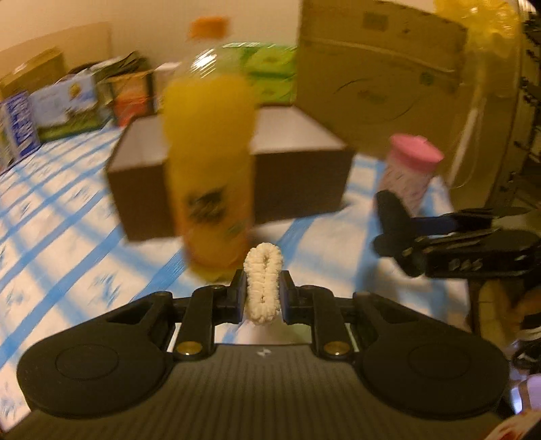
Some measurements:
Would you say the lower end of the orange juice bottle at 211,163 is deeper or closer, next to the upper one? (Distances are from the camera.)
deeper
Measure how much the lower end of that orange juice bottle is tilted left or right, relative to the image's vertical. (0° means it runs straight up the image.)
right by 1 degree
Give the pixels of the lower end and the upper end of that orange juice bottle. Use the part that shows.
218,280 and 212,48
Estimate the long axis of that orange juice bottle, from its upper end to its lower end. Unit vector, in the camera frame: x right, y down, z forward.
x=-0.07, y=0.84, z=0.54
